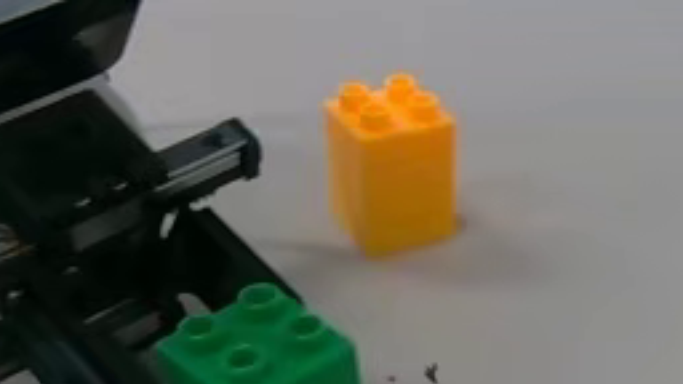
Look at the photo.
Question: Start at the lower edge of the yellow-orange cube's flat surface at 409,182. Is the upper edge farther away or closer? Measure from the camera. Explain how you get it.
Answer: Normal (right, down, forward): [0.38, 0.32, -0.87]
Result: closer

